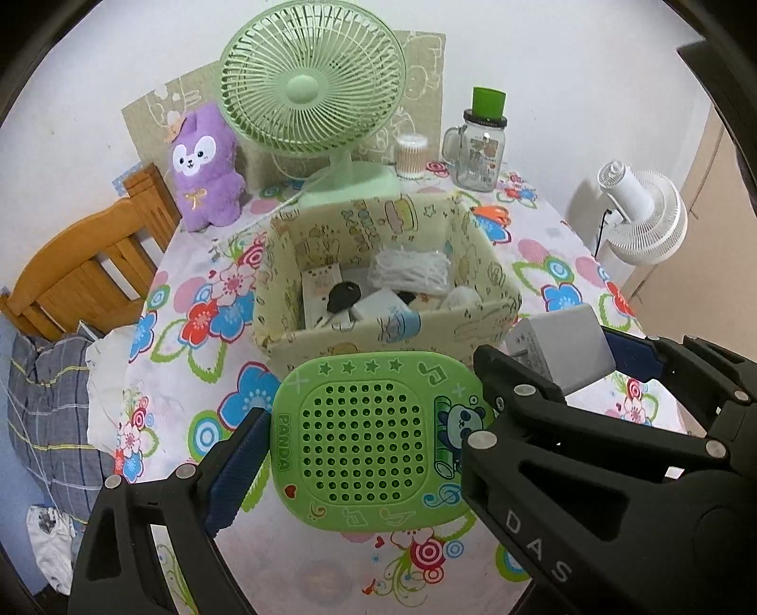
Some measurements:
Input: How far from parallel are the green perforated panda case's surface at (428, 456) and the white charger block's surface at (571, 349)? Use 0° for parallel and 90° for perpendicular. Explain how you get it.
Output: Normal (right, down, forward): (-0.02, -0.47, -0.88)
Other normal: (0.01, -0.45, -0.89)
Result: 2 degrees
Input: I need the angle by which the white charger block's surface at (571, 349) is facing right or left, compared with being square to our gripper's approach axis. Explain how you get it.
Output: Normal (right, down, forward): (0.01, -0.45, -0.89)
Fingers: (0.00, -0.19, 0.98)
Result: right by 1 degree
